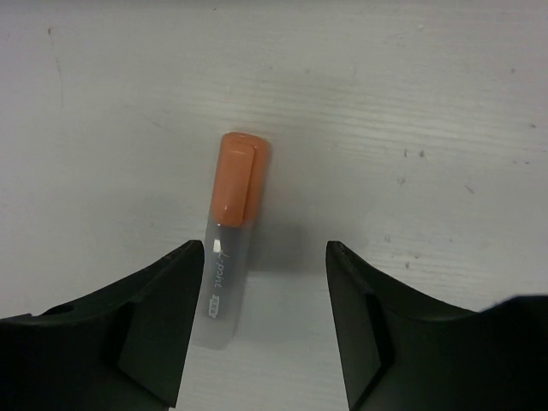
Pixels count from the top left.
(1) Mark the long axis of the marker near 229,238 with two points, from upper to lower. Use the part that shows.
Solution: 248,134 and 211,348
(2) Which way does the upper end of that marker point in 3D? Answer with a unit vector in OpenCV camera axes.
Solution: (0.20, -0.92, -0.35)
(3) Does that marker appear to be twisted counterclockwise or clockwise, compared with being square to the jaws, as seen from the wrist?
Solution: Clockwise
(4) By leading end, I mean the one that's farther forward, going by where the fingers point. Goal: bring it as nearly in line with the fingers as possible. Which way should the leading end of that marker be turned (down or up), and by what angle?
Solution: Turn it 61° down
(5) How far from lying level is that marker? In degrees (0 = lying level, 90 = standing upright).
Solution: 10°
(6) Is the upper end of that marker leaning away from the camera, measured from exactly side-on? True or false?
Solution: False
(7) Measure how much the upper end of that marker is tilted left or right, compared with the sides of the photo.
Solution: 10° right
